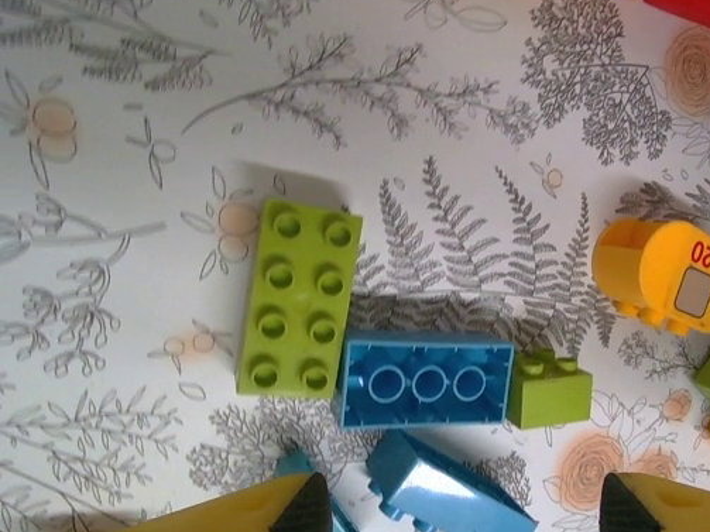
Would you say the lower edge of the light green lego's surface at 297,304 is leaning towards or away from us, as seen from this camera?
Away.
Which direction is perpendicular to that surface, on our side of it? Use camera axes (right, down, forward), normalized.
(0.23, 0.10, -0.97)
